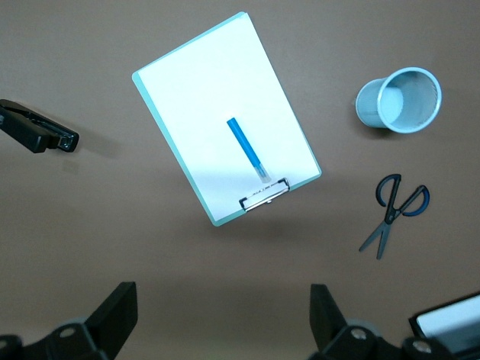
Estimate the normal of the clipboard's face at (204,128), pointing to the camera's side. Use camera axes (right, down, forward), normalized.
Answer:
x=-0.06, y=0.17, z=-0.98
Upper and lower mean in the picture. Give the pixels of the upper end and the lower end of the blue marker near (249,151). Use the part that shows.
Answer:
(230,119) and (267,182)
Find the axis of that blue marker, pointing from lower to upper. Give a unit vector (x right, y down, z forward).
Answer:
x=-0.51, y=-0.84, z=-0.19
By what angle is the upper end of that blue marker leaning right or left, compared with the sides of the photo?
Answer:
31° left.
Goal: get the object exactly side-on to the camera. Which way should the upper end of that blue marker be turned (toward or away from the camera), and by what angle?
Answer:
Turn it 7° away from the camera.
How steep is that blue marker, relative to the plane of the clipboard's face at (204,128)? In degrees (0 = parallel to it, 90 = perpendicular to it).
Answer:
4°.
